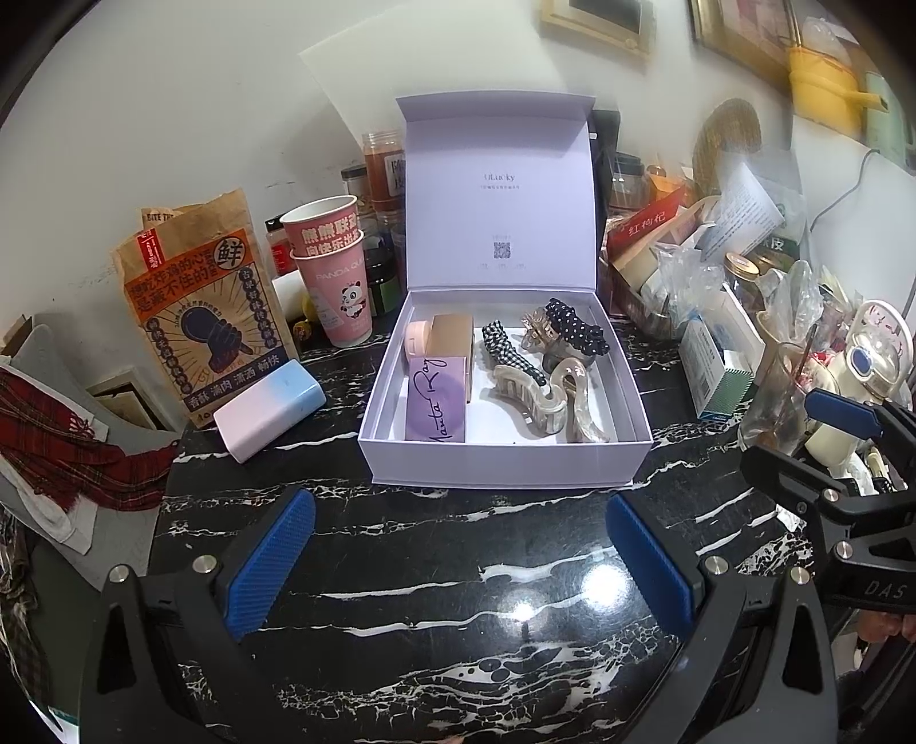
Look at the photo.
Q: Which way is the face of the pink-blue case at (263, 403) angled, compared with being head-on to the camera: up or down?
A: up
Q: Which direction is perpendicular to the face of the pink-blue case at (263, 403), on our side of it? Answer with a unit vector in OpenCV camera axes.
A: [-0.03, -0.71, -0.70]
